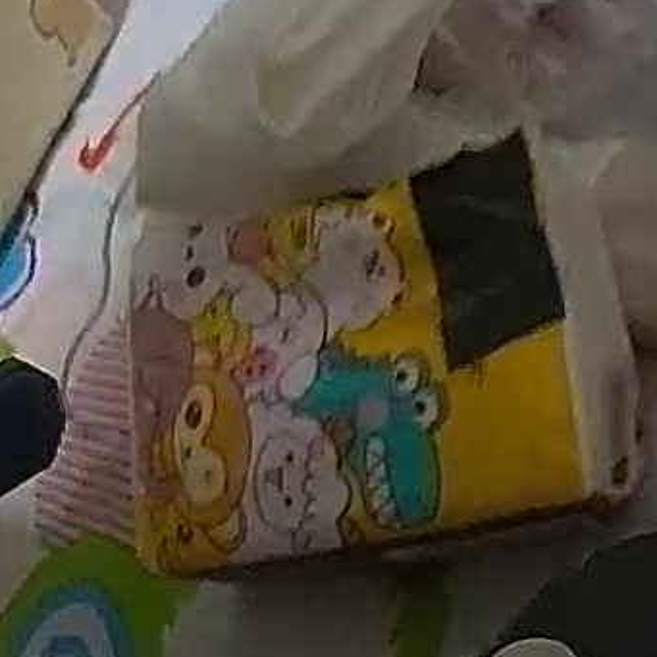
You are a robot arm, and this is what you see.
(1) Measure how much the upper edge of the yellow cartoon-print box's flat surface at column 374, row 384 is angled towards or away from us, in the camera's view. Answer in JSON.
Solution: {"direction": "away", "degrees": 14}
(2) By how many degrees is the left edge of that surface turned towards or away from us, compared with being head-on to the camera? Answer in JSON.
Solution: {"direction": "away", "degrees": 33}
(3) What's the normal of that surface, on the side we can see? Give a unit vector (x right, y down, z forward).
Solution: [-0.55, -0.24, -0.80]
